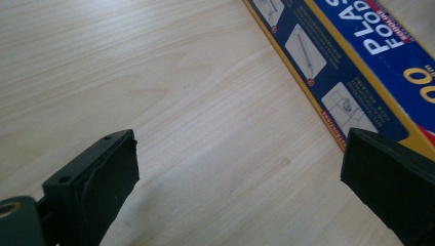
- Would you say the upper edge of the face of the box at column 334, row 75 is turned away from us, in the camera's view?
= No
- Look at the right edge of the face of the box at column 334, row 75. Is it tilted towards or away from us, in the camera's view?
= Towards
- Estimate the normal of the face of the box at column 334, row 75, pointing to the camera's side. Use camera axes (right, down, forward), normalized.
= x=-0.90, y=0.31, z=-0.32
